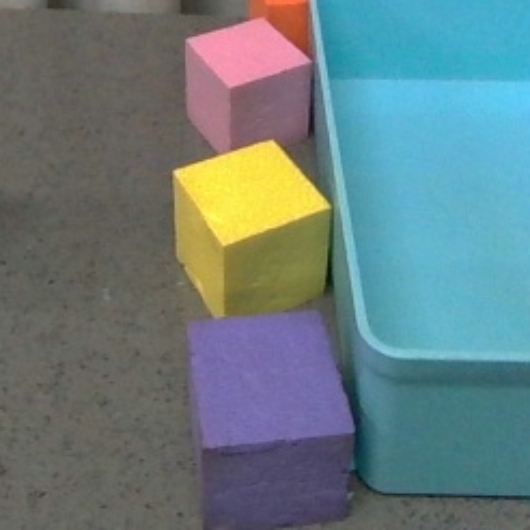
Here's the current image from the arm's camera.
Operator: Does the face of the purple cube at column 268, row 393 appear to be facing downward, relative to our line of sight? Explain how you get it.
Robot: Normal (right, down, forward): [0.04, -0.69, -0.72]
Result: No
